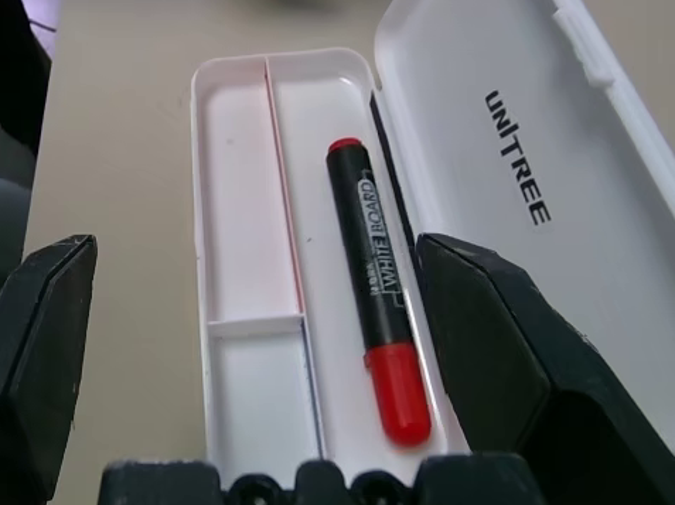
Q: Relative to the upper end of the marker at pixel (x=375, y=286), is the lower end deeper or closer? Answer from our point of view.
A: Closer
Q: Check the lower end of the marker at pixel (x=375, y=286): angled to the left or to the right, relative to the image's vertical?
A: Right
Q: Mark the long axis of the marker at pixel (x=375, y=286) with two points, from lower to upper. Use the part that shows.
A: (x=410, y=445) and (x=343, y=138)
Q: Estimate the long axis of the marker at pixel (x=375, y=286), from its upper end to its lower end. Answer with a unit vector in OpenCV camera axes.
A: [0.16, 0.89, -0.43]
